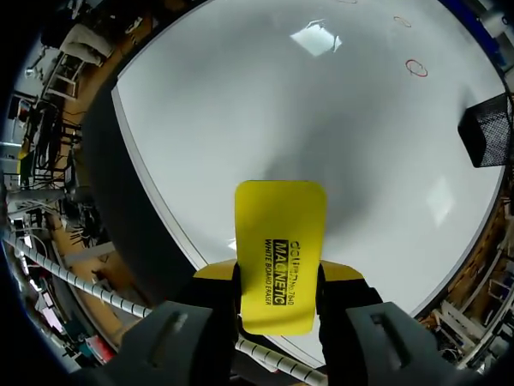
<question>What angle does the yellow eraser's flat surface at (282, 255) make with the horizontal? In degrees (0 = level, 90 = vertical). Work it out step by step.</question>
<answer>Normal (right, down, forward): (-0.10, 0.02, -0.99)
Up: (-0.18, 0.04, -0.98)
Result: 4°</answer>
